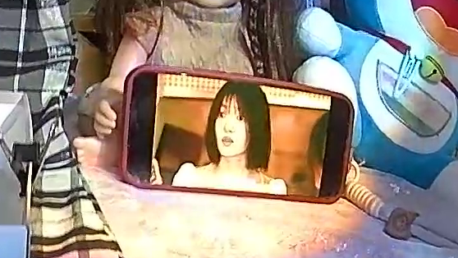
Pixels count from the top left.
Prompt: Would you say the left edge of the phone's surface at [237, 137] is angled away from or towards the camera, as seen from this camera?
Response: Towards

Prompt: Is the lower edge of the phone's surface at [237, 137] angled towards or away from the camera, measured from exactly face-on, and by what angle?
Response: 9° away

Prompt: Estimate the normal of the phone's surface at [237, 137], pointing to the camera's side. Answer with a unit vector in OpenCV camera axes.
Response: x=0.33, y=0.14, z=-0.93

